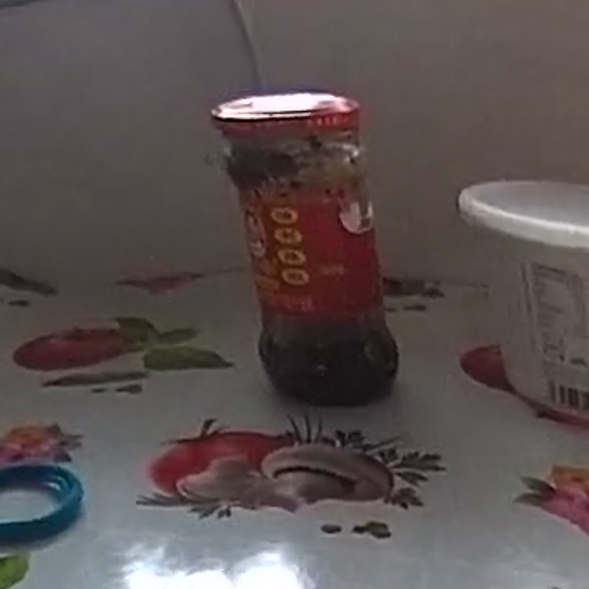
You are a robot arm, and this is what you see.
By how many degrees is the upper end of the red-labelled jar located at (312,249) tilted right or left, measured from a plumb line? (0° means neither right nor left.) Left by 1 degree.
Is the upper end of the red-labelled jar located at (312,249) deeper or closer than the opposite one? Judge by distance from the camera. Closer.
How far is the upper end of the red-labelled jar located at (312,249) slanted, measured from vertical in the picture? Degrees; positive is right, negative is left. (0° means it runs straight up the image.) -11
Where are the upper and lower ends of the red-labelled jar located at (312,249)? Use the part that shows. (277,94) and (336,407)
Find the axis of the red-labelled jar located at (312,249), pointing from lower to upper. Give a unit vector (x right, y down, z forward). (-0.11, -0.95, -0.29)
